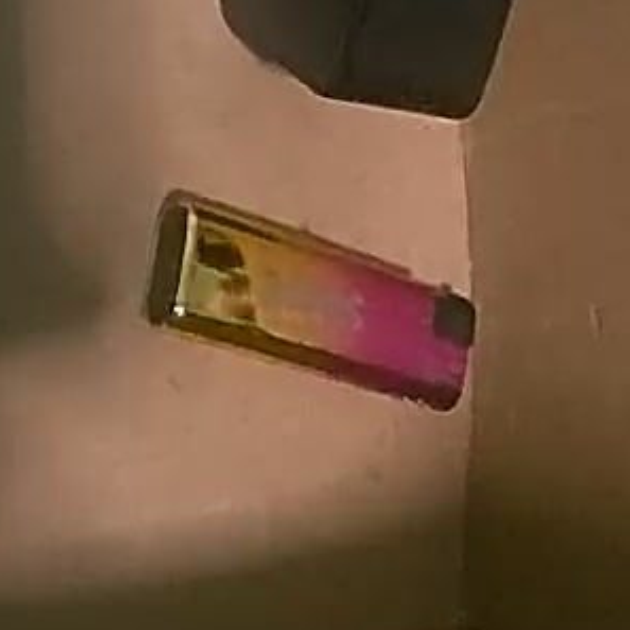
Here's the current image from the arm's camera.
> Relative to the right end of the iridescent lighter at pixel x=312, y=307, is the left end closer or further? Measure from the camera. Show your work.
Ends: left x=150, y=248; right x=472, y=368
Axis, right to left (right, down, forward): [-0.72, -0.24, -0.66]
Result: Closer
